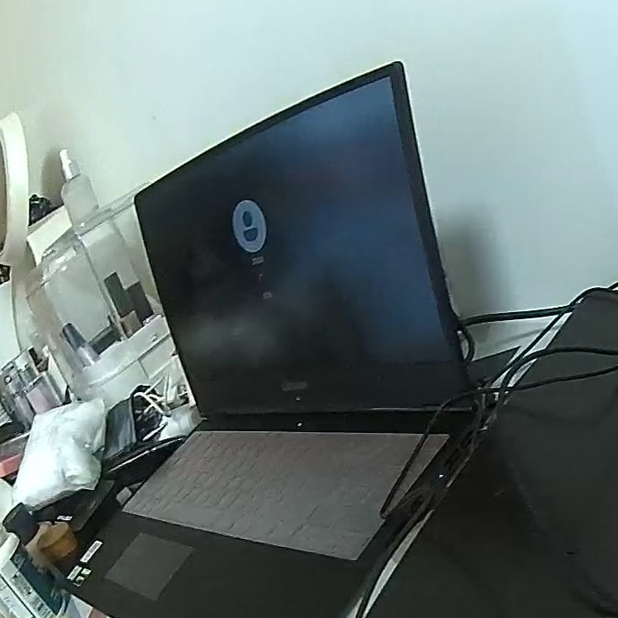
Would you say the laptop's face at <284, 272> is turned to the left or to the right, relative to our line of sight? To the left
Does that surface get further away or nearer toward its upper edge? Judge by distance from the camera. Nearer
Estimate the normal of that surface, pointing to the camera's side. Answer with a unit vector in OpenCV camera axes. [-0.70, 0.33, -0.63]
